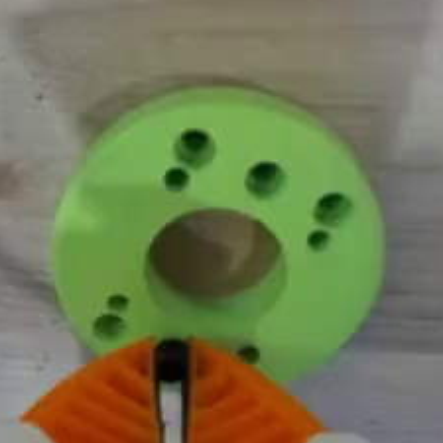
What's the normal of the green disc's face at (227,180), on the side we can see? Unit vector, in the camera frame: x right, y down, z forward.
[0.01, 0.42, -0.91]

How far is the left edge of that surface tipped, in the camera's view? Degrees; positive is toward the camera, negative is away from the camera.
1

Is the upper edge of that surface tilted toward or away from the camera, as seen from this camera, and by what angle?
22° toward.

